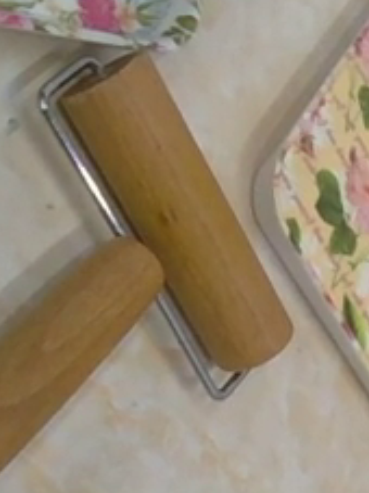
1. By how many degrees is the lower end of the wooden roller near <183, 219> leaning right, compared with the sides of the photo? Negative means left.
29
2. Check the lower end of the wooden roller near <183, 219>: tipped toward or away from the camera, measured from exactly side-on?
away
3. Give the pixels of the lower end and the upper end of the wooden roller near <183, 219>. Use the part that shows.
<263, 362> and <100, 70>
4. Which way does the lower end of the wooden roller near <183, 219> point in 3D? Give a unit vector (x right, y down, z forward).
x=0.47, y=0.83, z=0.29
